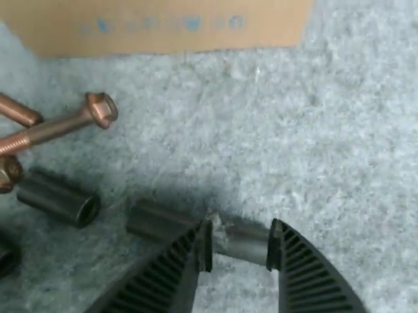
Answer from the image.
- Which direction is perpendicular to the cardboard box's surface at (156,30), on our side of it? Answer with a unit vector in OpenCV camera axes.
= (0.05, 0.96, -0.26)
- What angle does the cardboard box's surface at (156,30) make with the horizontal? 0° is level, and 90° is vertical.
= 88 deg.
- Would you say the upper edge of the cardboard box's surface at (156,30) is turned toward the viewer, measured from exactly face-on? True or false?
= True.
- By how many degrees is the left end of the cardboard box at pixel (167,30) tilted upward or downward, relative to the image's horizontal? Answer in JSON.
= {"direction": "down", "degrees": 2}
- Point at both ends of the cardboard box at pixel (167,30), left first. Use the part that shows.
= (4,35) and (309,27)
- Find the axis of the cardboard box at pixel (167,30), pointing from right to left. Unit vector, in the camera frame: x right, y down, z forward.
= (-1.00, 0.06, 0.00)
